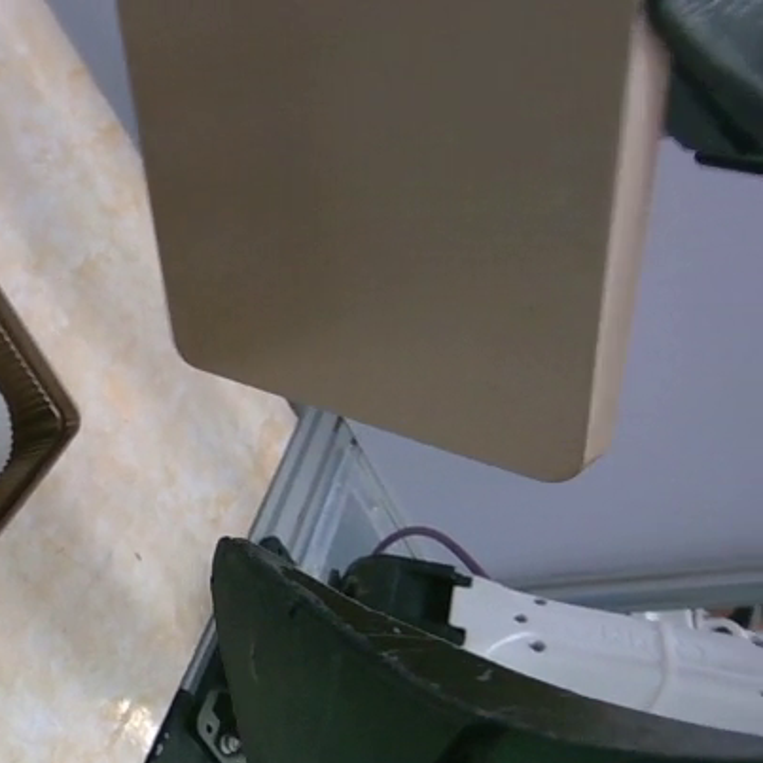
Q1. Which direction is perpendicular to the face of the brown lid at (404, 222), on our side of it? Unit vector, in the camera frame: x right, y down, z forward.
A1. x=-0.41, y=0.50, z=-0.77

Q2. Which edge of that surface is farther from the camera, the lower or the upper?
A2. The lower edge.

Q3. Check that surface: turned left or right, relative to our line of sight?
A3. Left.

